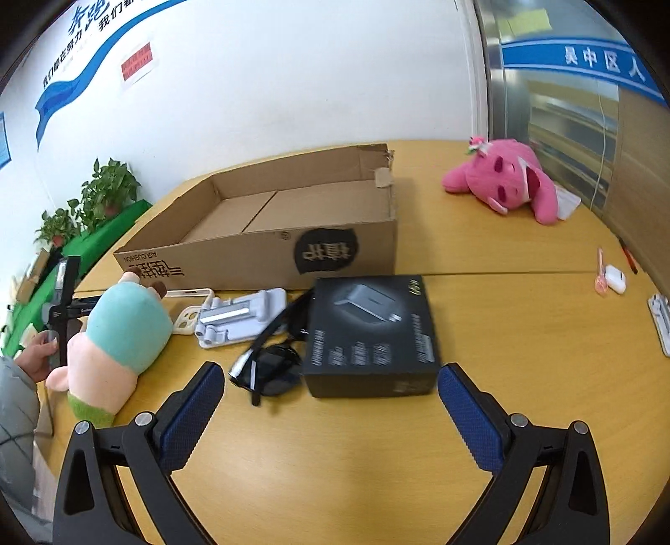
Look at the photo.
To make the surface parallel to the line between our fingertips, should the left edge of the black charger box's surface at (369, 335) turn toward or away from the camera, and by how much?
Turn it 7 degrees toward the camera

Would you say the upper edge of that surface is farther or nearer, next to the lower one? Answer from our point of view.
Farther

